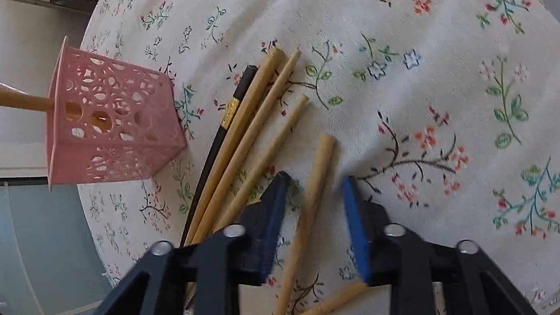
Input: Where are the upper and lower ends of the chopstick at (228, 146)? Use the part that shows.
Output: (279, 50) and (186, 245)
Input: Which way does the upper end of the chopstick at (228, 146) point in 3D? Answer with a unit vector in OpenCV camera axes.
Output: x=0.47, y=-0.81, z=-0.34
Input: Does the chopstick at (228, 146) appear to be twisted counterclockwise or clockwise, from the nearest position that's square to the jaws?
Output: CW.
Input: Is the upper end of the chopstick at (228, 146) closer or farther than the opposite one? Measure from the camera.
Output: Closer.
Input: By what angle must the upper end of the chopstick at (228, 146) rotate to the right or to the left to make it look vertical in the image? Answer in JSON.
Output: {"turn": "left", "degrees": 25}
